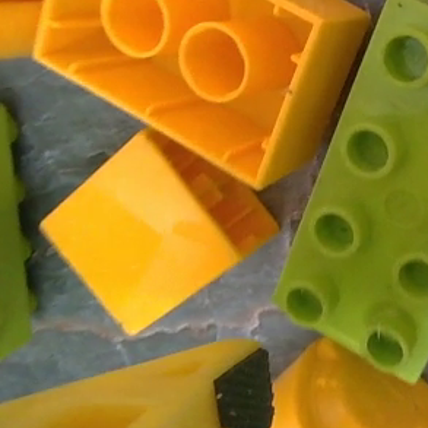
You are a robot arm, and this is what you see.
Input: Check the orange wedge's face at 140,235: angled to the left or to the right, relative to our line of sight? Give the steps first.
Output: Normal (right, down, forward): (-0.58, 0.36, -0.73)
Result: Left.
